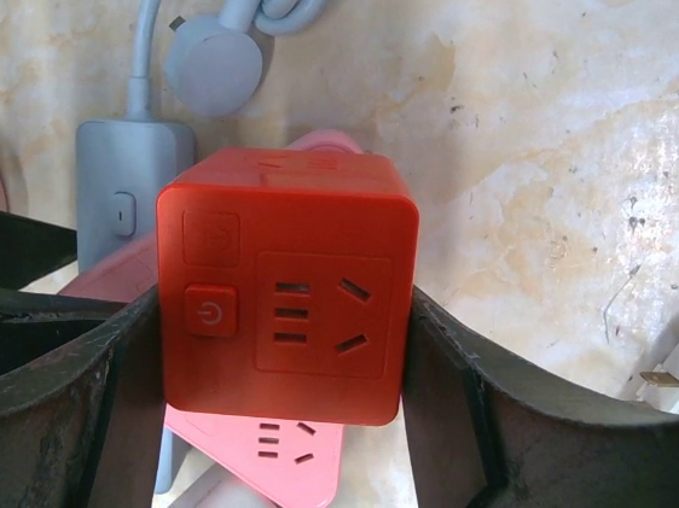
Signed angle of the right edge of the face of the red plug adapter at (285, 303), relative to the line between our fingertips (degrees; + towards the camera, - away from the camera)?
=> 3
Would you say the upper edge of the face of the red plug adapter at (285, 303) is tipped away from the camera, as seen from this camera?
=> no
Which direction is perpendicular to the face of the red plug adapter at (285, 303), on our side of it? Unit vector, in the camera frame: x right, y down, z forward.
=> x=0.02, y=0.31, z=-0.95
